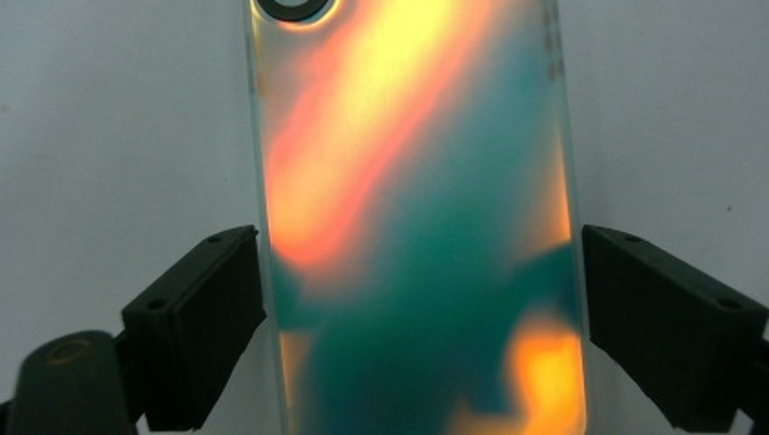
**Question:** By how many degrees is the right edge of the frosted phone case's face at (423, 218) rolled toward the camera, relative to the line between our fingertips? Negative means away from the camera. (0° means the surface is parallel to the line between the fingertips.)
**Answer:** 1

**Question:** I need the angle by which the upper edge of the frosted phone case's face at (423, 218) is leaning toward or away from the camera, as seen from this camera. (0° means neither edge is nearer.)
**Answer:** 2° away

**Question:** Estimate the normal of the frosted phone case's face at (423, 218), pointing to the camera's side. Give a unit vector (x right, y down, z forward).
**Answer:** [-0.01, -0.03, -1.00]

